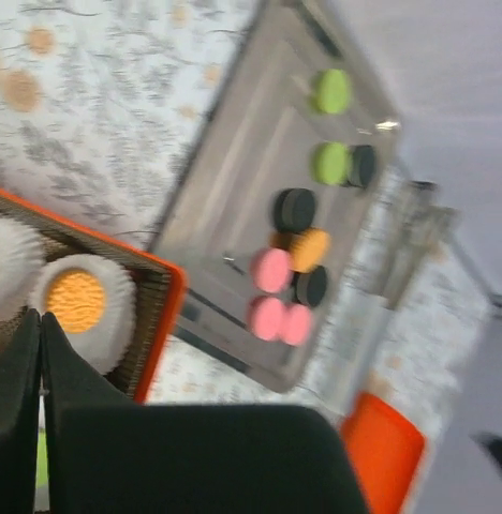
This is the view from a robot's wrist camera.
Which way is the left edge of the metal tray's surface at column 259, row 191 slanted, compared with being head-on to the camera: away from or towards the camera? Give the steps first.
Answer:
Normal (right, down, forward): x=0.76, y=0.12, z=-0.63
Result: towards
